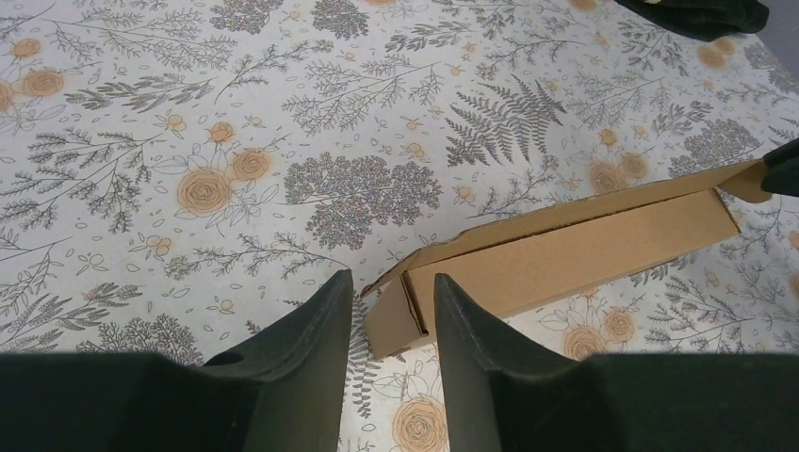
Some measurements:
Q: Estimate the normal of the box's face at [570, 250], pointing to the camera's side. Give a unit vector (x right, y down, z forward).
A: x=0.22, y=-0.28, z=-0.93
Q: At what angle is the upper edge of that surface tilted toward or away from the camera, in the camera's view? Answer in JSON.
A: {"direction": "away", "degrees": 16}
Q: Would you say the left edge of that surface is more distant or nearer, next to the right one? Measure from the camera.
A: Nearer
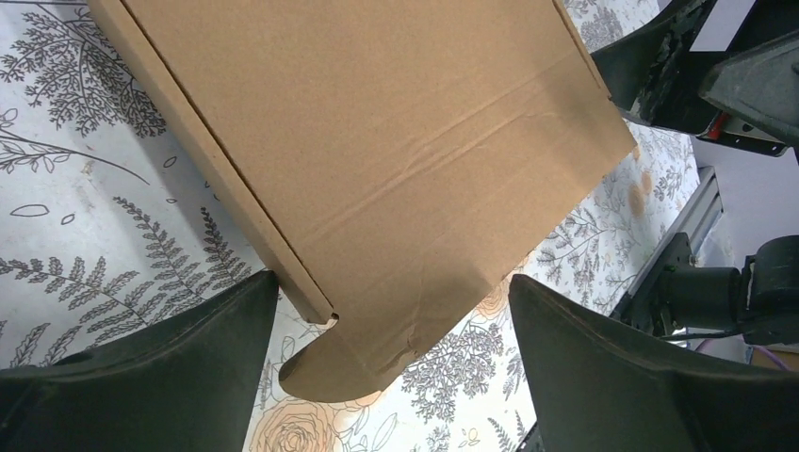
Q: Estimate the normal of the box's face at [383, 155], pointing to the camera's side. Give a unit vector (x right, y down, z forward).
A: x=0.46, y=-0.17, z=-0.87
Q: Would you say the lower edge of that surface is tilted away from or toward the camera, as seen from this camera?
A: Toward
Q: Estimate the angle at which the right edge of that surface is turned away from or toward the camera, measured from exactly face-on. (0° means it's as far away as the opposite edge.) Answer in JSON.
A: {"direction": "away", "degrees": 26}
